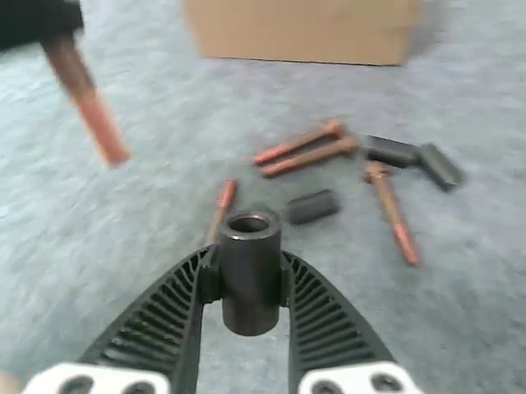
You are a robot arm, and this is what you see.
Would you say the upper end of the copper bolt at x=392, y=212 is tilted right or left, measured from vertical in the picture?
left
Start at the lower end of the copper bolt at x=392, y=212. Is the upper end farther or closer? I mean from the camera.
farther
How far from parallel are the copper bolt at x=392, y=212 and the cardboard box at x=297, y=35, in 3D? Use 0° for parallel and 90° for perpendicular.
63 deg
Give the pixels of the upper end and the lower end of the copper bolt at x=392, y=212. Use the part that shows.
x=371, y=160 and x=416, y=265
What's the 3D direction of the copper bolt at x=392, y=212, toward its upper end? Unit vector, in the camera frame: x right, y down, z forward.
x=-0.24, y=-0.88, z=0.41
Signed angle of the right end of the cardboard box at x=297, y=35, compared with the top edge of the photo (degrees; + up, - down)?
-1
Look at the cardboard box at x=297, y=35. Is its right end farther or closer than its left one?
closer
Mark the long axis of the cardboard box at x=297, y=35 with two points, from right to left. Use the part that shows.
x=414, y=37 and x=185, y=32
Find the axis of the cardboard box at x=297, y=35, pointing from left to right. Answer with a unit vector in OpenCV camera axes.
x=0.96, y=0.13, z=-0.26
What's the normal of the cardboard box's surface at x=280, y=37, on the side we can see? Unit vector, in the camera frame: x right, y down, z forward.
x=-0.23, y=0.90, z=-0.36
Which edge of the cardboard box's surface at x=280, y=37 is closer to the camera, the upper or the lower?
upper
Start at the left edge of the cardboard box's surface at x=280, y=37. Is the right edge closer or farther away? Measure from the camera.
closer
